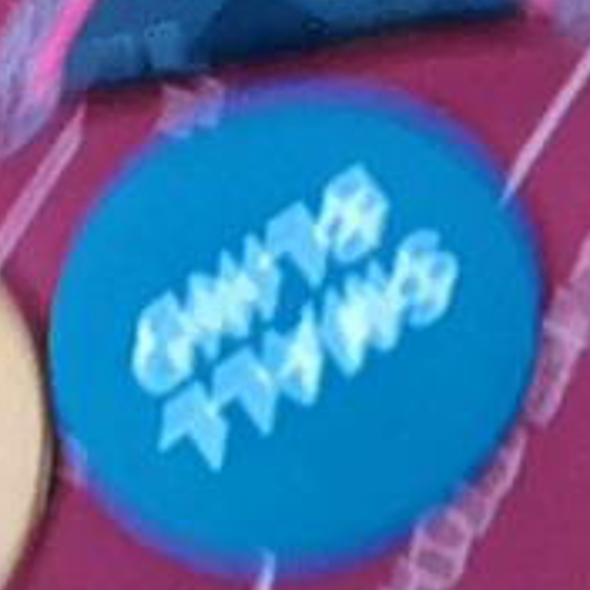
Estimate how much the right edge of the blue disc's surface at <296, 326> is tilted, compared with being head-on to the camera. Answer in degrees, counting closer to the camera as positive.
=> 9
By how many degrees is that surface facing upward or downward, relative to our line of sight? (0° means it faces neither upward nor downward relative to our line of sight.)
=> upward by 19 degrees
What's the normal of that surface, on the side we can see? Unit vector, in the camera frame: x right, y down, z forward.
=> x=-0.16, y=-0.34, z=-0.93
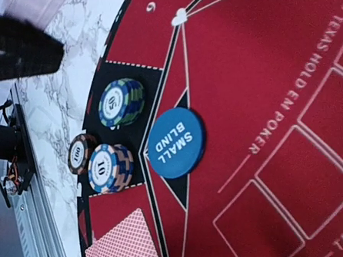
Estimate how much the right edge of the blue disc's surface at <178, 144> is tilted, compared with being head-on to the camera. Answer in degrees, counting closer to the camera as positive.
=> 39
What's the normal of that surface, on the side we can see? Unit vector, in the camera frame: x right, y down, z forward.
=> x=-0.64, y=-0.21, z=-0.74
